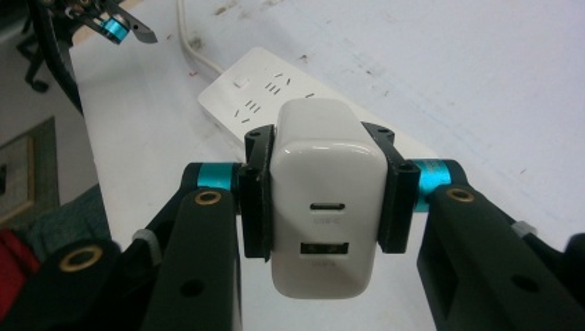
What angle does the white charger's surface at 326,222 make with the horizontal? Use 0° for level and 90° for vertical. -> 50 deg
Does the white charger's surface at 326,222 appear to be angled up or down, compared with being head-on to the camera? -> Down
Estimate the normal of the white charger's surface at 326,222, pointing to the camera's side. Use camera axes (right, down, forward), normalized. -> x=0.00, y=0.36, z=-0.93
